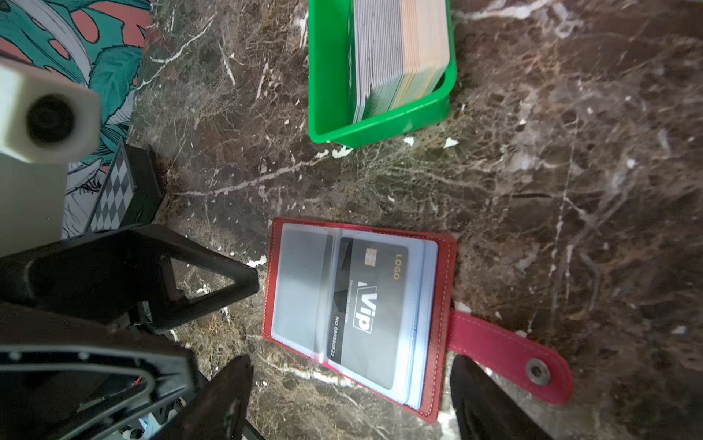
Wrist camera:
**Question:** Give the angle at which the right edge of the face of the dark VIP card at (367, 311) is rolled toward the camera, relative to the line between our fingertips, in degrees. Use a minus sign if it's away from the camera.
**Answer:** 34

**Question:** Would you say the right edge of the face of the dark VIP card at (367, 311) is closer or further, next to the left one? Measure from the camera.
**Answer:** Closer

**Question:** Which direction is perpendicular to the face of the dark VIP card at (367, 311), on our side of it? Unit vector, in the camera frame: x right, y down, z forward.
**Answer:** [-0.54, -0.11, -0.83]

